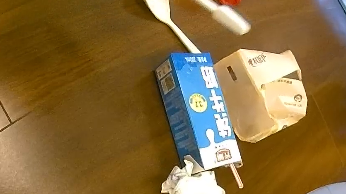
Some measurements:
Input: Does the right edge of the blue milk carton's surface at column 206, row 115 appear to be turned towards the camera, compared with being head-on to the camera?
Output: nope
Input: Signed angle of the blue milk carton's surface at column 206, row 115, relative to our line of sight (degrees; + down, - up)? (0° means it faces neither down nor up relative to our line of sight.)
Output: -18
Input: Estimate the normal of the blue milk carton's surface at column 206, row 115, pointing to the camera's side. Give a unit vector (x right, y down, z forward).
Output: (0.45, -0.32, -0.83)
